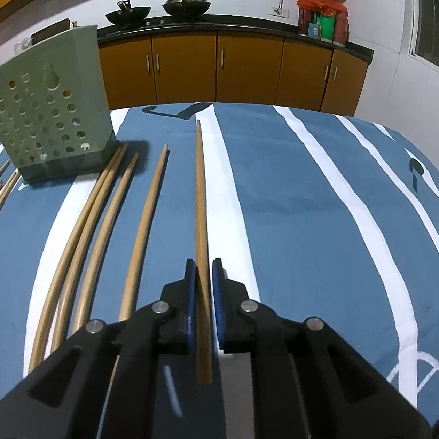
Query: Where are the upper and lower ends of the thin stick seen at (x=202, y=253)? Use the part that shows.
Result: (x=199, y=120) and (x=205, y=384)
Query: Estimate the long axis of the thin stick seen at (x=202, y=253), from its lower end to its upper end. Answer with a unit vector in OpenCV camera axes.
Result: x=-0.07, y=-0.78, z=0.62
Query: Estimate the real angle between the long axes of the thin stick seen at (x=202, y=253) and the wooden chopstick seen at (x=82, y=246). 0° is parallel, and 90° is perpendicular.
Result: 4°
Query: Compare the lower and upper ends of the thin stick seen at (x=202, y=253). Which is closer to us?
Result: lower
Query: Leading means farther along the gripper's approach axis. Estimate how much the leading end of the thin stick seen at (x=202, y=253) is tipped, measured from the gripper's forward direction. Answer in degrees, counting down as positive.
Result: -35
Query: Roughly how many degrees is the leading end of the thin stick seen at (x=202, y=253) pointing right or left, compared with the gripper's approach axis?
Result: left by 2°
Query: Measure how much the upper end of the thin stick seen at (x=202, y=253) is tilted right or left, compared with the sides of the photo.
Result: left by 1°
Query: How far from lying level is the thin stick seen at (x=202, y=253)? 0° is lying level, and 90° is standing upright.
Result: 0°
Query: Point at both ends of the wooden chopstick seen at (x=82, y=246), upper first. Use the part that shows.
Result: (x=127, y=145) and (x=55, y=353)
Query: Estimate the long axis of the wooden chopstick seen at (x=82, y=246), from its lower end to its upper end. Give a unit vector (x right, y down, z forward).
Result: x=0.00, y=-0.80, z=0.60
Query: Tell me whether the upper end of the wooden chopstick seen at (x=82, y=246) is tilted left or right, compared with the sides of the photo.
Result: right
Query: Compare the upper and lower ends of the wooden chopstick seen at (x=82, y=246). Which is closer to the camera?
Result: lower
